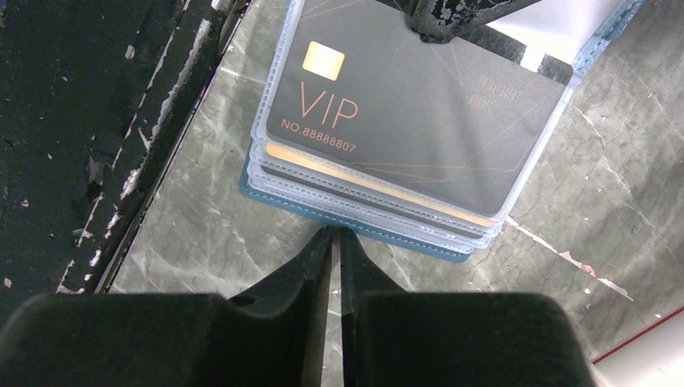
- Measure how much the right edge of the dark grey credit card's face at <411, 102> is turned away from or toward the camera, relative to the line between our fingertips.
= away by 4°
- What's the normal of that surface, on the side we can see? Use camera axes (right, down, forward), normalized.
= x=0.05, y=0.33, z=-0.94
